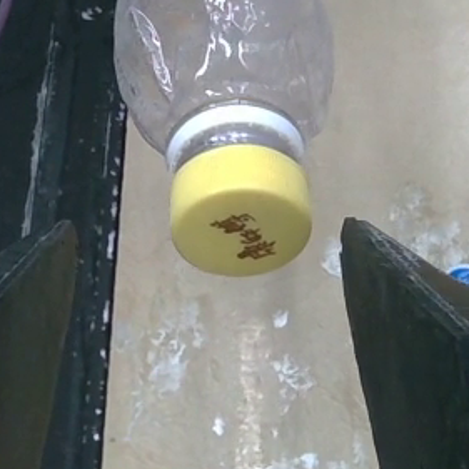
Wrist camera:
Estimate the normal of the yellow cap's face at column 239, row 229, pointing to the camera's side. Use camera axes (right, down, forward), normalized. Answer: [0.06, 0.74, -0.67]
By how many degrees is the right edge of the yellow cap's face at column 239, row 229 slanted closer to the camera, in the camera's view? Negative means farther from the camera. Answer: -5
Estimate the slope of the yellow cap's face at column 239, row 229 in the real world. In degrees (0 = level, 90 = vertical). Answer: 62°
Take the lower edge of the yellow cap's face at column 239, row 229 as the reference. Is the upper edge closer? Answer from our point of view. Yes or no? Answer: yes
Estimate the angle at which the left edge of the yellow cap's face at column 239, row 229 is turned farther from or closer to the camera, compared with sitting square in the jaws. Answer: 2° closer to the camera
